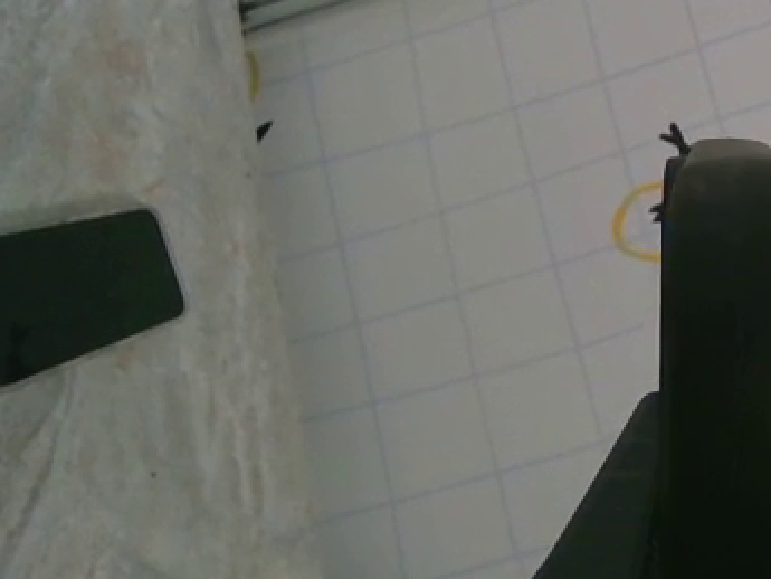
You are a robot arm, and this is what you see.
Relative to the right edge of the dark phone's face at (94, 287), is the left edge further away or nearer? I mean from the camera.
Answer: Nearer.
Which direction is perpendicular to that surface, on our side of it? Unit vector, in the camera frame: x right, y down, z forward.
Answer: (0.88, -0.27, -0.40)
